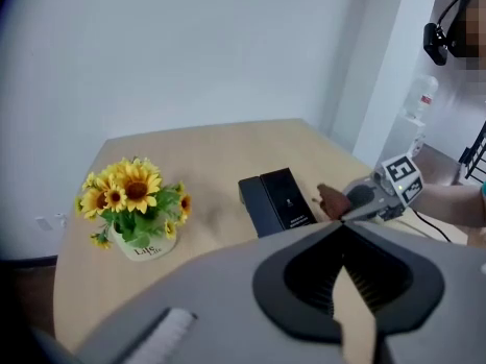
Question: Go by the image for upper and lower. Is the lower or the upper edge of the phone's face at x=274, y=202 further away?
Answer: upper

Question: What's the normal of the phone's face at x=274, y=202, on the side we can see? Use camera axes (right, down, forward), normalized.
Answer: [-0.04, -0.41, -0.91]

